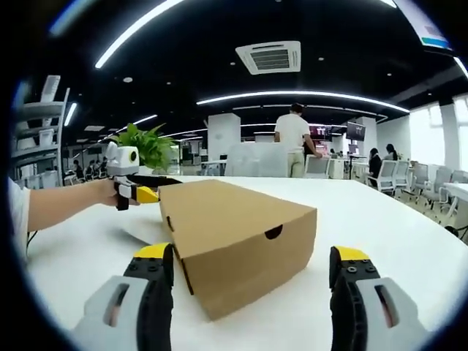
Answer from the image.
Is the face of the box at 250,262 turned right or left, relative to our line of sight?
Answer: Right
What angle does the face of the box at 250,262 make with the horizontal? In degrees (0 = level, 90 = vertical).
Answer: 88°
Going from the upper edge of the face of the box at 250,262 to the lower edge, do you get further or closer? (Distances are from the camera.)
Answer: Further
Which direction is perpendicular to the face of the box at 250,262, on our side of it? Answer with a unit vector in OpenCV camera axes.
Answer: [0.50, 0.08, -0.86]
